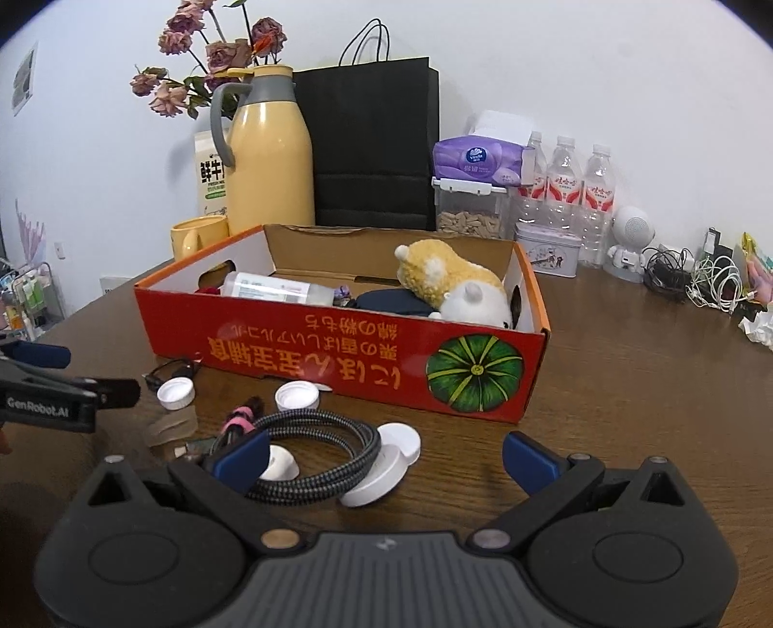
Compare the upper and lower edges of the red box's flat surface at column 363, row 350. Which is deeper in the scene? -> The lower edge.
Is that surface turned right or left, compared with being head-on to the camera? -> Left.
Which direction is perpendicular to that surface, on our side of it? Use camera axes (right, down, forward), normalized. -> (-0.25, 0.46, -0.85)
